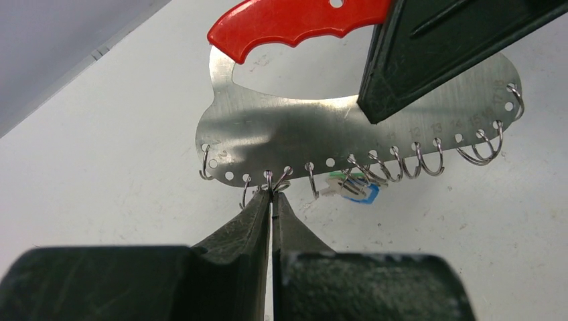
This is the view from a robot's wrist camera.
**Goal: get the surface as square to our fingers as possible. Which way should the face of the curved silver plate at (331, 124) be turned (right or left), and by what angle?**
Turn it left by 1°.

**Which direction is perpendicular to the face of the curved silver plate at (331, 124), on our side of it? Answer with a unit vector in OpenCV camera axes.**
[0.01, 0.12, -0.99]

